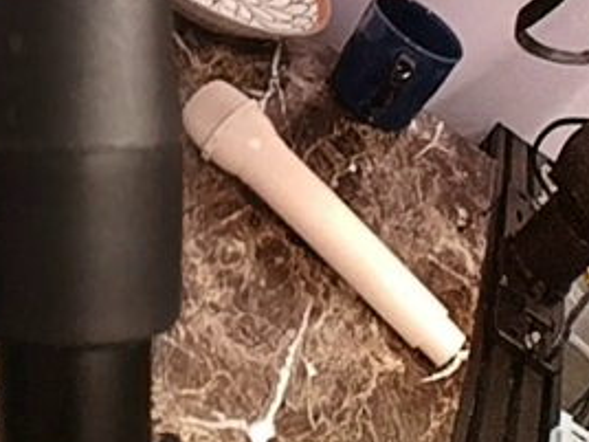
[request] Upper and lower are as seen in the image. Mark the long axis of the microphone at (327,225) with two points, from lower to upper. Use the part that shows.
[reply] (457,358) and (195,94)
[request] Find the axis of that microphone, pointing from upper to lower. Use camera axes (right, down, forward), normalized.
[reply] x=0.71, y=0.71, z=-0.03
